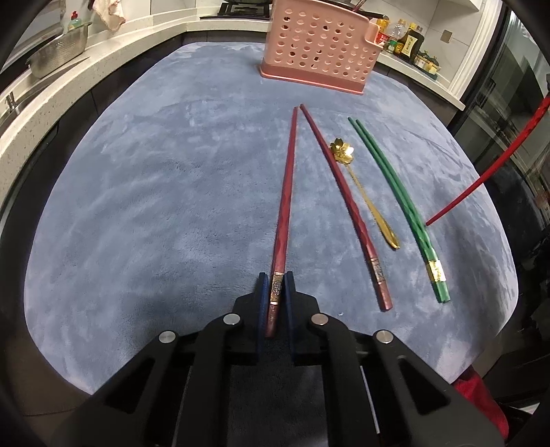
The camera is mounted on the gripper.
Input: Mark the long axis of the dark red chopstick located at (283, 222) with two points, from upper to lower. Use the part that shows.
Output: (295, 107) and (269, 337)
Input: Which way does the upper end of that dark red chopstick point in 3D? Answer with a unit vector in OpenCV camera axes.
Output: (0.12, -0.85, 0.52)
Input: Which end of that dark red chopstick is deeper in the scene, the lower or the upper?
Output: upper
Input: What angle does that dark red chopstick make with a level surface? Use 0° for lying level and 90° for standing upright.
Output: 1 degree
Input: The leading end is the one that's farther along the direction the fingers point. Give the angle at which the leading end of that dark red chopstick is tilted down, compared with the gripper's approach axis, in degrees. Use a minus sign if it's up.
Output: -43
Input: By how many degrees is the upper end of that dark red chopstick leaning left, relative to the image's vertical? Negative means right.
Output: -6
